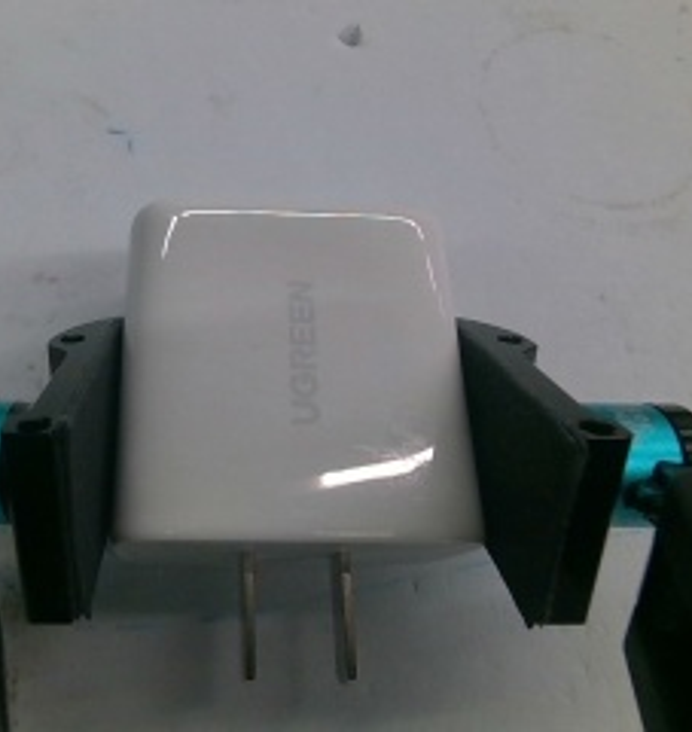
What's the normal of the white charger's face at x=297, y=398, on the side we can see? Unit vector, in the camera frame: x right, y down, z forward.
[0.22, -0.34, -0.91]
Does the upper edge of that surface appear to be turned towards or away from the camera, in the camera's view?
Away from the camera.
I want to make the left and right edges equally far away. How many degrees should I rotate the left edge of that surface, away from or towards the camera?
Turn it 9° away from the camera.
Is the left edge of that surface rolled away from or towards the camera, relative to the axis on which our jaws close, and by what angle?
3° towards the camera.
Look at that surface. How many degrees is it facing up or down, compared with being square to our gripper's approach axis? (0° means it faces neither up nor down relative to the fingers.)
38° up.
